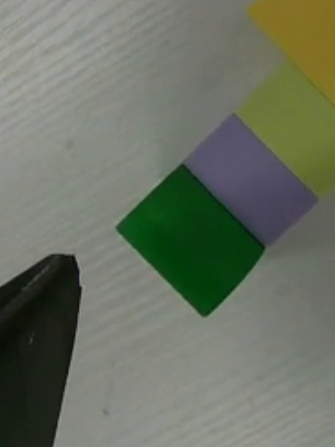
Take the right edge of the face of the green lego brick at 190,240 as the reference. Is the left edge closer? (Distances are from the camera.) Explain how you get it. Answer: Normal (right, down, forward): x=0.24, y=-0.12, z=-0.96
Result: yes
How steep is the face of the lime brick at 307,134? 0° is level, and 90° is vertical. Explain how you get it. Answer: Normal (right, down, forward): x=-0.22, y=0.25, z=-0.94
Up: x=-0.23, y=0.26, z=-0.94
Result: 1°
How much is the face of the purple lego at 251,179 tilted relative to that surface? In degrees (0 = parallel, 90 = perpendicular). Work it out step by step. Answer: Normal (right, down, forward): x=-0.18, y=0.22, z=-0.96
Other normal: x=-0.22, y=0.25, z=-0.94
Result: 4°
